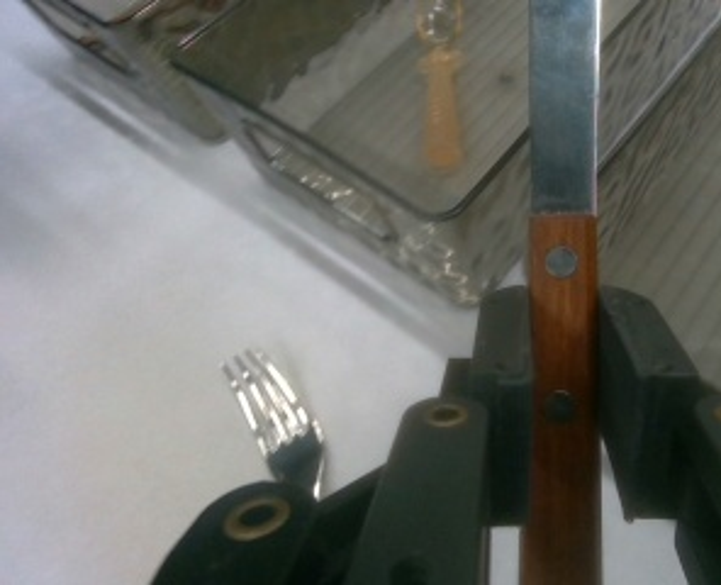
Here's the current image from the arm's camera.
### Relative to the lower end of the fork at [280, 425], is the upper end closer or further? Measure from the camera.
further

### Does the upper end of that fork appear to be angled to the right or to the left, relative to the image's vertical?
left

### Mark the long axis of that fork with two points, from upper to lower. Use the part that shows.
[240, 352] and [319, 497]

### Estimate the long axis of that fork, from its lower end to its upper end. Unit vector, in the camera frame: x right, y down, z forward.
(-0.47, -0.66, 0.59)

